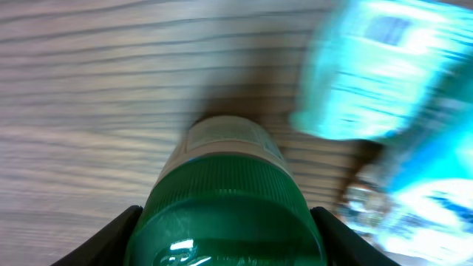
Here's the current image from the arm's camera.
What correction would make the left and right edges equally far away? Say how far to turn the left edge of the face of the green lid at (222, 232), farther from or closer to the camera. 0°
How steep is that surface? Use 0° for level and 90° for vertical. 22°
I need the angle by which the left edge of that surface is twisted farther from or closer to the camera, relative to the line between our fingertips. Closer to the camera by 3°
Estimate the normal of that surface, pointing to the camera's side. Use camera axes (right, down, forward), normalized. [0.05, 0.03, -1.00]
